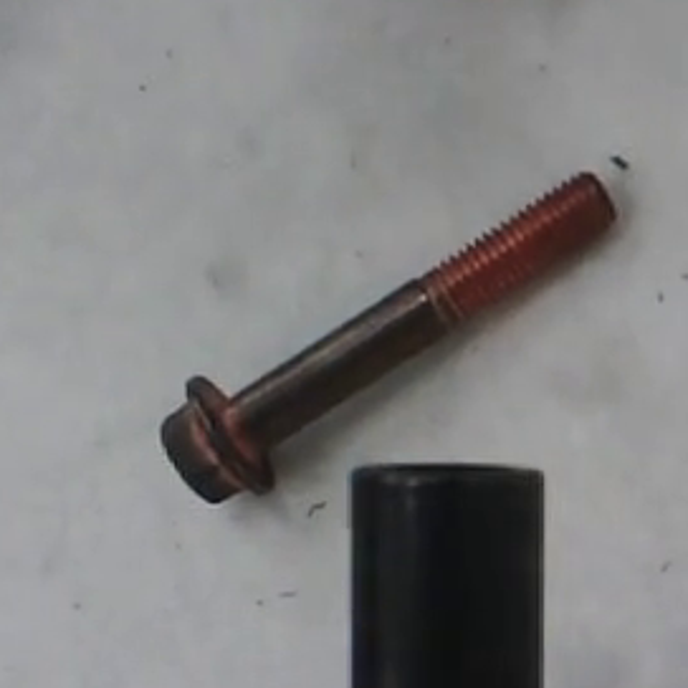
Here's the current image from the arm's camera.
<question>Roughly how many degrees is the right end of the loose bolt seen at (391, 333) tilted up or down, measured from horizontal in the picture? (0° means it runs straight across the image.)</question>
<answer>32 degrees up.</answer>
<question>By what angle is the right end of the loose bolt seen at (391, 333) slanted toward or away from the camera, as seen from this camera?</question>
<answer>1 degree toward.</answer>
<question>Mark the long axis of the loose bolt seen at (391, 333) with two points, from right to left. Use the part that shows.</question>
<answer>(610, 196) and (175, 468)</answer>
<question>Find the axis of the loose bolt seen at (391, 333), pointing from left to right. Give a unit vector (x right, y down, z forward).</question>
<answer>[0.85, -0.53, -0.06]</answer>
